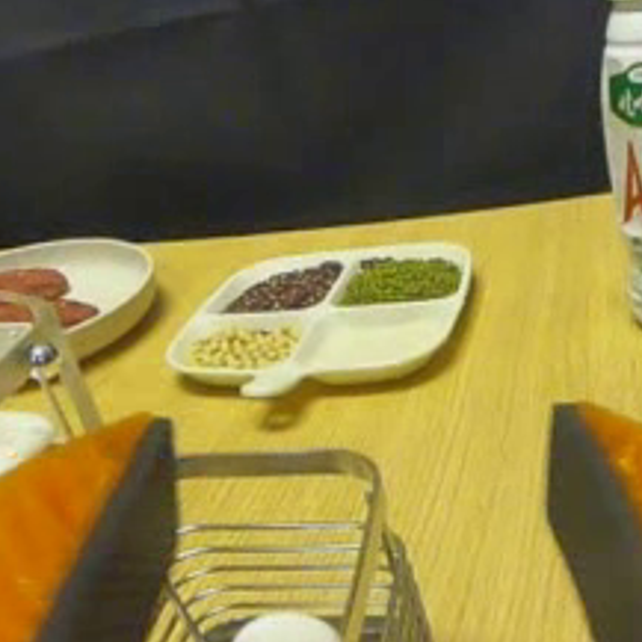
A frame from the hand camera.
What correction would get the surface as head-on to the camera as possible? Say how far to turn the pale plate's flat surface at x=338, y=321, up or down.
turn it 63 degrees down
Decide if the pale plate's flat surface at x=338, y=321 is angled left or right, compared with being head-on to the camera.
left
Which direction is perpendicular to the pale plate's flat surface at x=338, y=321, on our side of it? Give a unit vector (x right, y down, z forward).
x=-0.21, y=-0.87, z=-0.44
